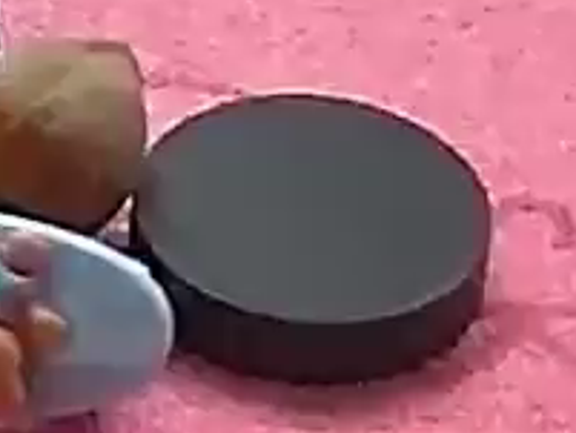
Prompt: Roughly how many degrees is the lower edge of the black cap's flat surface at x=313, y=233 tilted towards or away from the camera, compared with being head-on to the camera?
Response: Towards by 49°

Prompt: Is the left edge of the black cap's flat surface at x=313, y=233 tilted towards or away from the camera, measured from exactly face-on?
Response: Towards

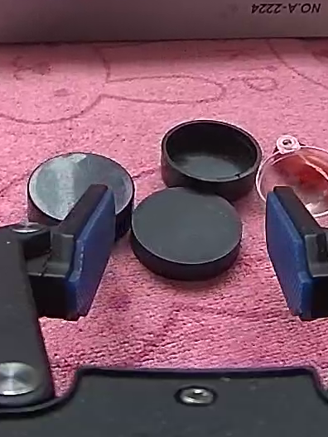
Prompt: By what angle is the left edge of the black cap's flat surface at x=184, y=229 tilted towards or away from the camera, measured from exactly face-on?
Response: Towards by 7°

